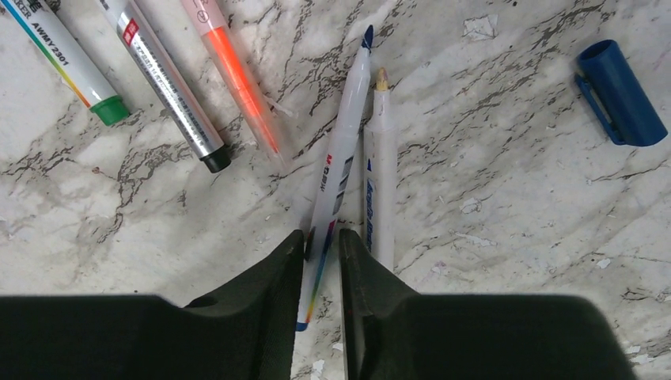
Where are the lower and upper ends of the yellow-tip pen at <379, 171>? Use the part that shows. <377, 269> and <381, 68>
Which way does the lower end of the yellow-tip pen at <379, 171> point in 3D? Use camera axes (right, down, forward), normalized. (0.03, 0.91, 0.41)
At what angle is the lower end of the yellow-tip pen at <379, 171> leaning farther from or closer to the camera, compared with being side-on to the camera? farther by 23°
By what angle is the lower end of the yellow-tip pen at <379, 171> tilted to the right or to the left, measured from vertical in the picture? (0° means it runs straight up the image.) left by 1°
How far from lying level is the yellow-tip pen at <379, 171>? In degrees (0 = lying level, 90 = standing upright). 1°
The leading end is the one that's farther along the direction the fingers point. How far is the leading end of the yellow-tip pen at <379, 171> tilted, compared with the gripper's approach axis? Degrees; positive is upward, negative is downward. 65
